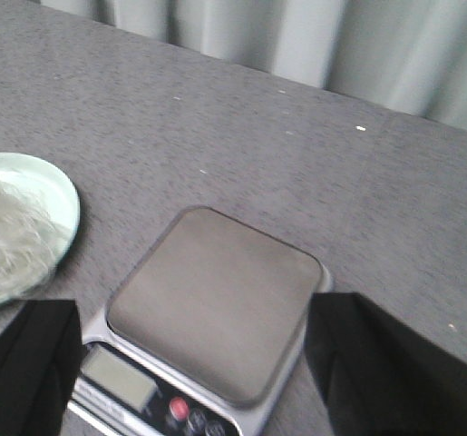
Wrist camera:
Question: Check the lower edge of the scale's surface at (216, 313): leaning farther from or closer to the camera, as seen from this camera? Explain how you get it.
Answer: Normal (right, down, forward): [0.08, -0.59, -0.80]
Result: Closer.

